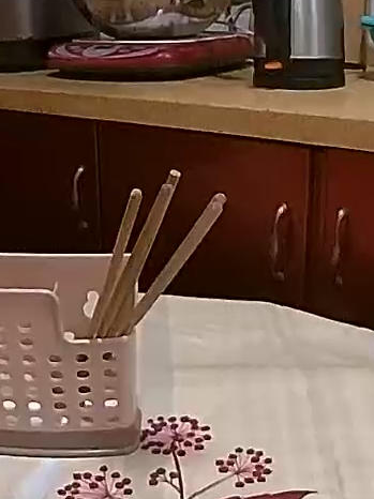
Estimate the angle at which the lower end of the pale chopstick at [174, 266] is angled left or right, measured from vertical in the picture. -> 36° left
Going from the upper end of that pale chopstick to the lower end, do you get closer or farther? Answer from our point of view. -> farther
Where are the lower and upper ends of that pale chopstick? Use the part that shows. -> [122, 336] and [224, 195]
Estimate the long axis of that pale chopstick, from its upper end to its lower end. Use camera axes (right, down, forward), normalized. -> x=-0.47, y=0.66, z=0.58
